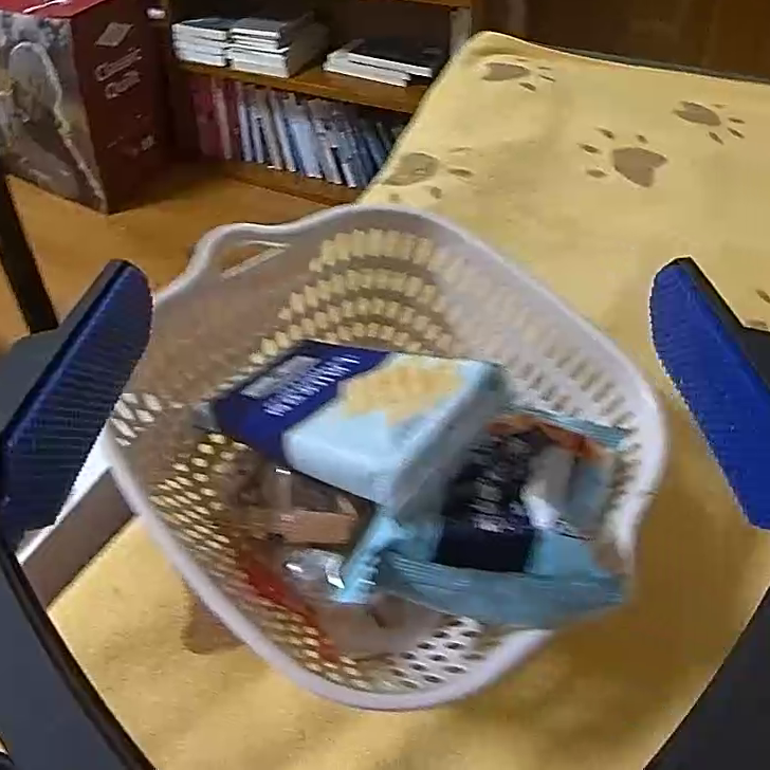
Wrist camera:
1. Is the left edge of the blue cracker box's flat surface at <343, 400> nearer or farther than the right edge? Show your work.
Normal (right, down, forward): x=-0.41, y=-0.80, z=-0.45
Result: farther
